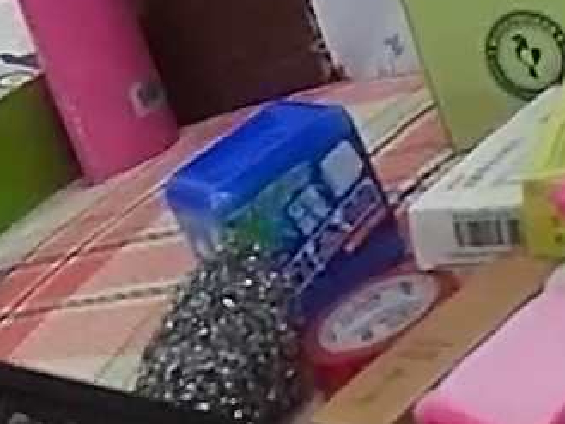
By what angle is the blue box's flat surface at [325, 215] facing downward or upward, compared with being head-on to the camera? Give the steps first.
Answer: Normal (right, down, forward): (0.44, 0.08, -0.89)
Result: 6 deg down
